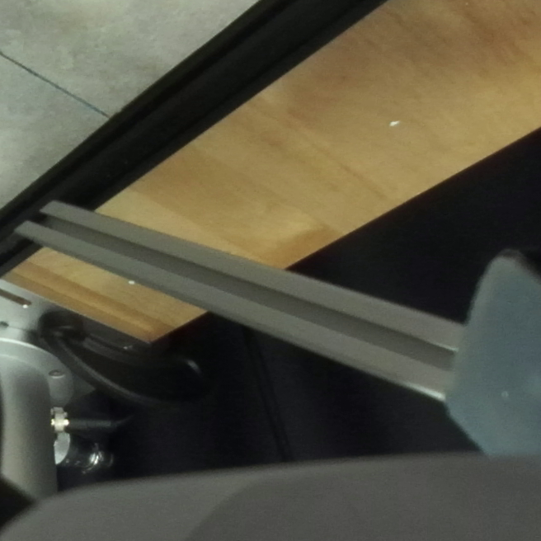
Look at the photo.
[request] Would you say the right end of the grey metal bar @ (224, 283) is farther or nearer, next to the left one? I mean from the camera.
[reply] Nearer.
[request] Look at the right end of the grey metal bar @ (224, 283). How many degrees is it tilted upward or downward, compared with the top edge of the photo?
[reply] Down by 19°.
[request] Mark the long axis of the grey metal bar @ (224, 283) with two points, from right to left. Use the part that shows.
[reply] (457, 366) and (24, 212)
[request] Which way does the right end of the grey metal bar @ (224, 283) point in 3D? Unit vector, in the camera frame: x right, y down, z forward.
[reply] (0.75, 0.26, -0.61)
